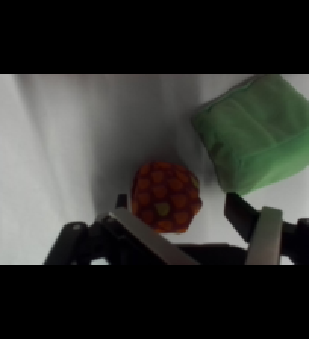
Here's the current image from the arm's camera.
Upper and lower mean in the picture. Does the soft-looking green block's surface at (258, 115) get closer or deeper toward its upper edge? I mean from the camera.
deeper
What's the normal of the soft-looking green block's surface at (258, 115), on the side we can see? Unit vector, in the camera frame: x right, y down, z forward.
(-0.17, -0.33, -0.93)
